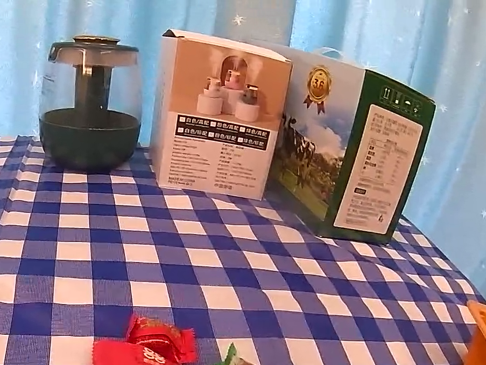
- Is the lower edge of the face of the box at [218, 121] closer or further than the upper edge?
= Further
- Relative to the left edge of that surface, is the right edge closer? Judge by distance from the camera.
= No
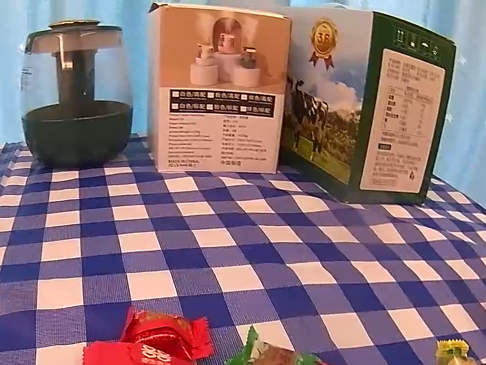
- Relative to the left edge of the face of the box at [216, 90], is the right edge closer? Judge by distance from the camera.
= No
